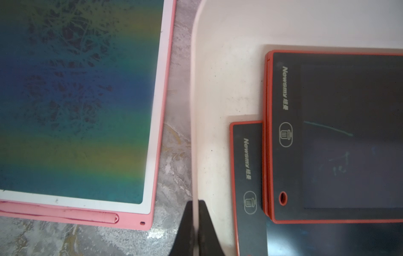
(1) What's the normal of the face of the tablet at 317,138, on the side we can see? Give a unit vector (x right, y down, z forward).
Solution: [0.06, -0.04, -1.00]
